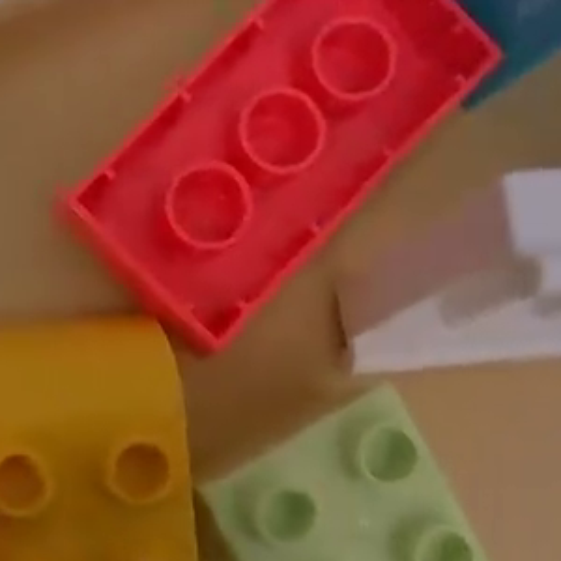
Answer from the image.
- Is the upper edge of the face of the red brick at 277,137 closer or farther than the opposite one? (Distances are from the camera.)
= farther
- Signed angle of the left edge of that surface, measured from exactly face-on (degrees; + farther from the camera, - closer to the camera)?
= -24
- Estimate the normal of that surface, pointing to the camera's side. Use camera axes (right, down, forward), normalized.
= [0.39, -0.26, -0.89]
